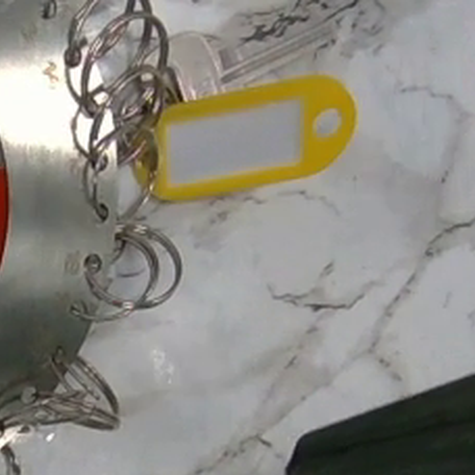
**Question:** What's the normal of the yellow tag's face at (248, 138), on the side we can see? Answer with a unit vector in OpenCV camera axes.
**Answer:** [0.19, 0.24, -0.95]

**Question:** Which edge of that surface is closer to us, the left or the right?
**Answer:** the left edge

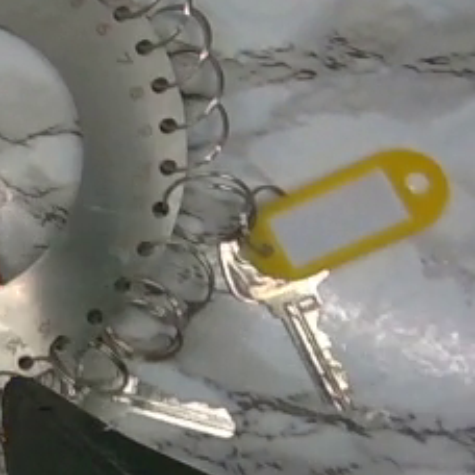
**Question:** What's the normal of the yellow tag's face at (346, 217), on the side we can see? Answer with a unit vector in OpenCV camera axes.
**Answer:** [0.16, -0.03, -0.99]

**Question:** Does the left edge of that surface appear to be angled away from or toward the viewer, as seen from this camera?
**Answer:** toward the viewer

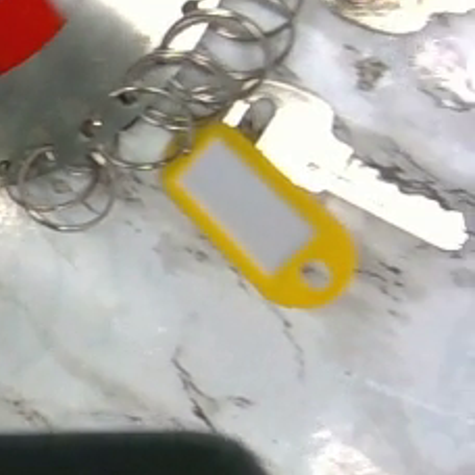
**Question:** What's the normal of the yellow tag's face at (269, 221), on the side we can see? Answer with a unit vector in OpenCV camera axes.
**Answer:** [-0.45, 0.02, -0.89]

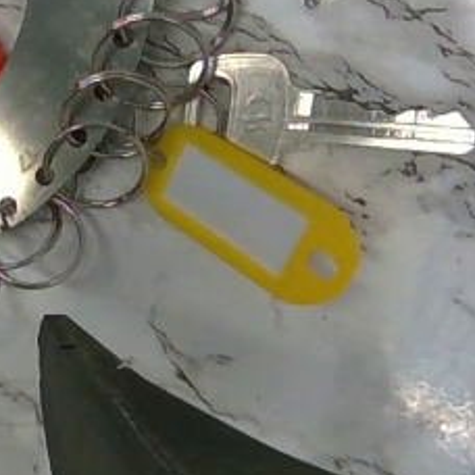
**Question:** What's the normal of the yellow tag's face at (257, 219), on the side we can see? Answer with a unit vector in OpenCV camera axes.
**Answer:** [-0.48, 0.15, -0.87]

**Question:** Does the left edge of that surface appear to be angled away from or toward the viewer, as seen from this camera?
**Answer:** away from the viewer

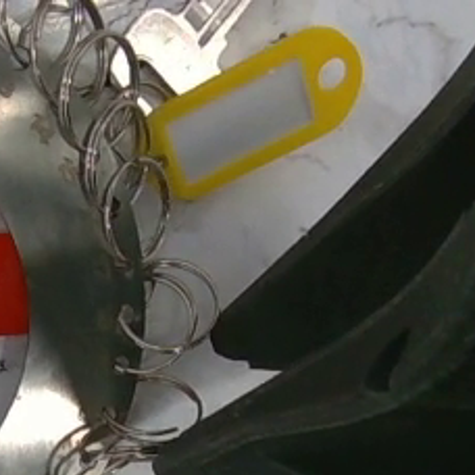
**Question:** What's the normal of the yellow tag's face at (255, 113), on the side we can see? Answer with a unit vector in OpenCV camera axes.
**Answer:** [0.27, 0.29, -0.92]

